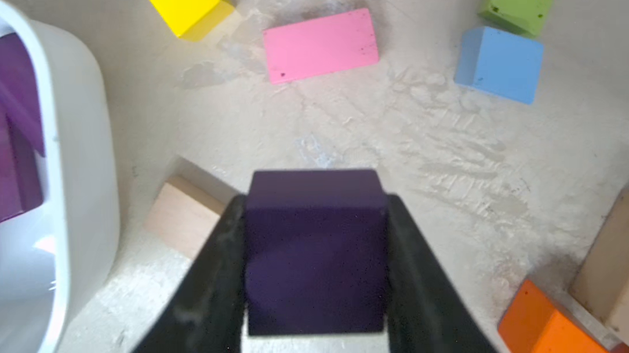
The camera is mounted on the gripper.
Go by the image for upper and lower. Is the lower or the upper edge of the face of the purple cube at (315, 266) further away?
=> Lower
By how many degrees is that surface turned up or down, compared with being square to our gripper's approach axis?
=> Up by 25 degrees
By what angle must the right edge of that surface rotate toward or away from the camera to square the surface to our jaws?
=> Turn it toward the camera by 1 degree
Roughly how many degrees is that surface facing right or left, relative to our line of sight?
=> Right by 1 degree
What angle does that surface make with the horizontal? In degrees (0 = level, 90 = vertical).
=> 12 degrees
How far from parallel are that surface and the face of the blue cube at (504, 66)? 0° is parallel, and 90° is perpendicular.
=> 12 degrees
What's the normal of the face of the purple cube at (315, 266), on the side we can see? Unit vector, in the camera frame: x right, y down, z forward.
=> x=0.01, y=0.41, z=-0.91
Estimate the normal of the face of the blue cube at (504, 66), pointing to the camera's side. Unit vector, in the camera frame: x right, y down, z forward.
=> x=-0.05, y=0.23, z=-0.97
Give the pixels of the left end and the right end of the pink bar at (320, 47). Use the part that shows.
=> (266, 59) and (374, 34)
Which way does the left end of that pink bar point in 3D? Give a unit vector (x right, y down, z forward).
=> x=-0.98, y=0.19, z=0.09
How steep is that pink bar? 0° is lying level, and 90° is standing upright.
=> 0 degrees
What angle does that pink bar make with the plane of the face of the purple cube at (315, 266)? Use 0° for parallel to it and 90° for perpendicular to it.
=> 1 degree
